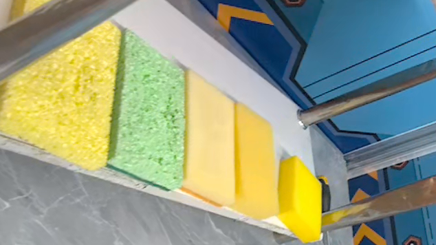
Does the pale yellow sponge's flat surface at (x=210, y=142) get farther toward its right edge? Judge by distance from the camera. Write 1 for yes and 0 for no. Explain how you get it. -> Normal (right, down, forward): x=0.76, y=-0.32, z=-0.57
Result: 1
